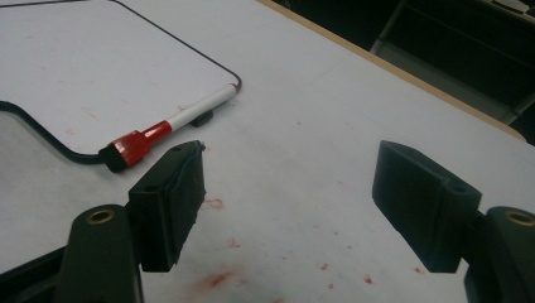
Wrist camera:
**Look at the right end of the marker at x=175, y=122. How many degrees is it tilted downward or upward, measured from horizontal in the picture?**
upward by 30 degrees

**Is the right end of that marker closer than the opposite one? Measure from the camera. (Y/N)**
N

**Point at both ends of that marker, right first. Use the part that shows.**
x=237, y=86 and x=105, y=162

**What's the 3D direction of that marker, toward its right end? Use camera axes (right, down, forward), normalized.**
[0.48, -0.49, 0.73]

